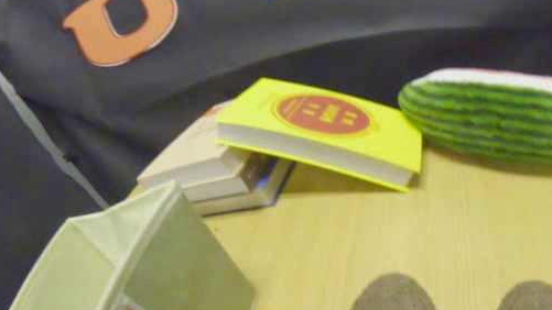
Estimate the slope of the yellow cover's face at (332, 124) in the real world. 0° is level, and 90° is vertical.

31°

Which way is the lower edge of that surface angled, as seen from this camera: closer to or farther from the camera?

closer

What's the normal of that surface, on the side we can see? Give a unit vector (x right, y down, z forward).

x=0.11, y=-0.79, z=-0.60

